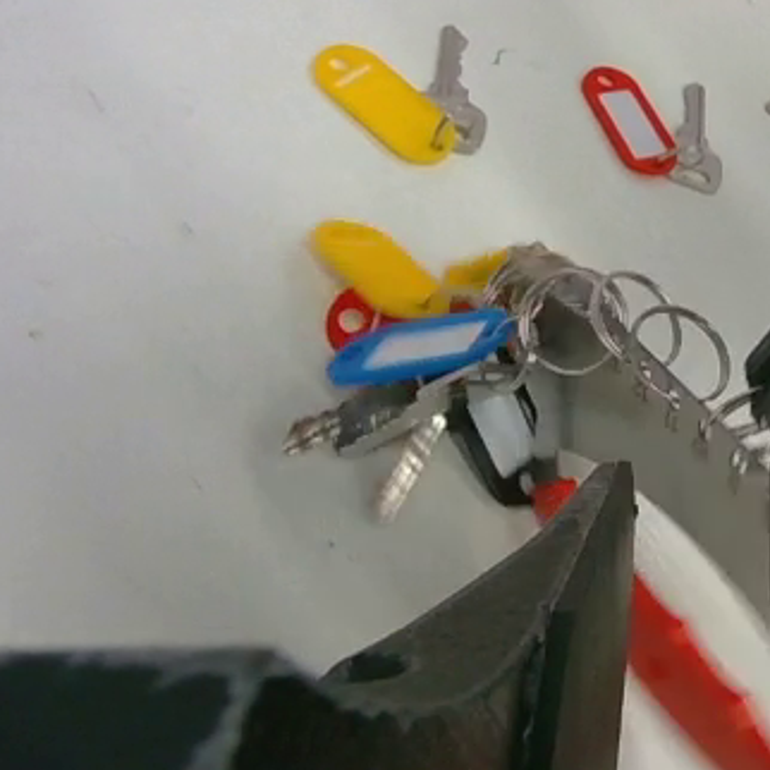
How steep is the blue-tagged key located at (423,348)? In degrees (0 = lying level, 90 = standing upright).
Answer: 36°
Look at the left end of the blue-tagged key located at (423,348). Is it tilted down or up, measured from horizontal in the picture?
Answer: Down
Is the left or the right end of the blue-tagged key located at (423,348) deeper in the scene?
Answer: Left
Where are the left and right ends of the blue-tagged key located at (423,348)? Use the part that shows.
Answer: (327,370) and (515,327)
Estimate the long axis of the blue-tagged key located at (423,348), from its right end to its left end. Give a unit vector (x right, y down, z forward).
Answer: x=-0.90, y=0.21, z=0.38
